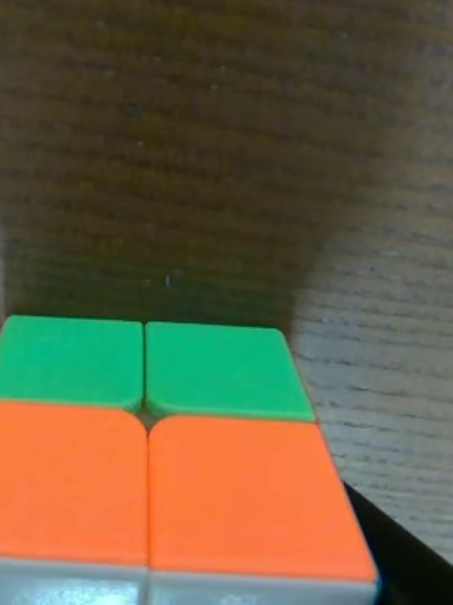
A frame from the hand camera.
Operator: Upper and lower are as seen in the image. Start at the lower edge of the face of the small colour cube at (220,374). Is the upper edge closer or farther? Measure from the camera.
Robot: farther
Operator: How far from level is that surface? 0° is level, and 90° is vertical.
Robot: 87°
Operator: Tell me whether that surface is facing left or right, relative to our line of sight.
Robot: right
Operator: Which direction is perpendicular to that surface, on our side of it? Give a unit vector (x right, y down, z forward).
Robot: x=0.13, y=-0.85, z=-0.51
